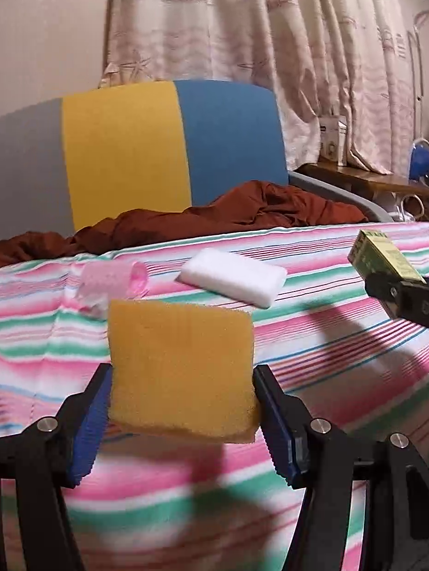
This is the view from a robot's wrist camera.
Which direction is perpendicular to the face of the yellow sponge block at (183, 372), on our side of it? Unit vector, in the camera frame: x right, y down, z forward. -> [0.05, -0.57, -0.82]
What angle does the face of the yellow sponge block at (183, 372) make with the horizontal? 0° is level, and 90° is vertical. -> 24°
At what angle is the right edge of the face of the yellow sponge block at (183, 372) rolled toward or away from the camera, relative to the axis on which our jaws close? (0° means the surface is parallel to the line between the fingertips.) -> 4° toward
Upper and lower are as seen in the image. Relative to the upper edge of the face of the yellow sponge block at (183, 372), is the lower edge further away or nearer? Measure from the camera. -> Nearer
